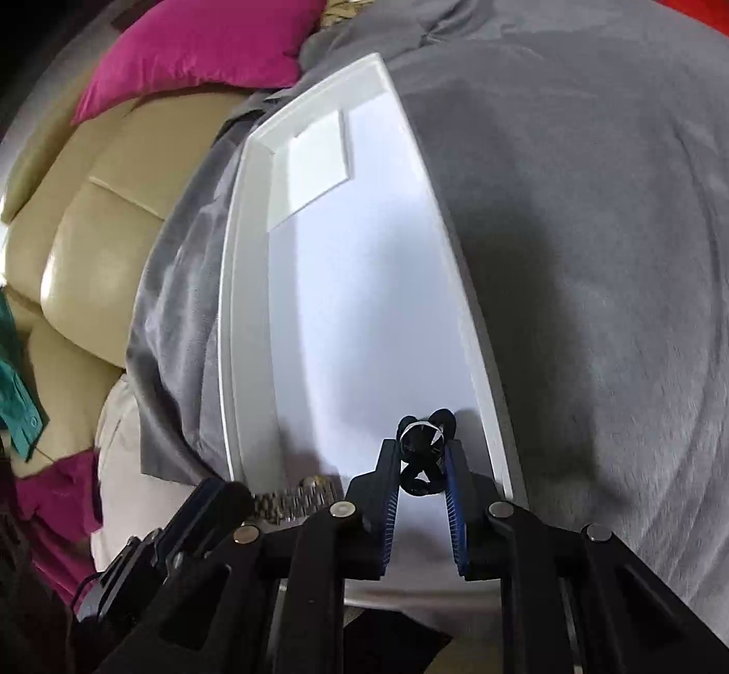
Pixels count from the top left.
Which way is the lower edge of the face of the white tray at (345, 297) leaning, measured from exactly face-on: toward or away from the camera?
Toward the camera.
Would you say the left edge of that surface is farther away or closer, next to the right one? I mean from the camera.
Farther away.
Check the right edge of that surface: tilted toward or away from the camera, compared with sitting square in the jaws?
Toward the camera.
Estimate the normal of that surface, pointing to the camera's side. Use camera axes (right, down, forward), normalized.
(-0.55, -0.19, -0.81)
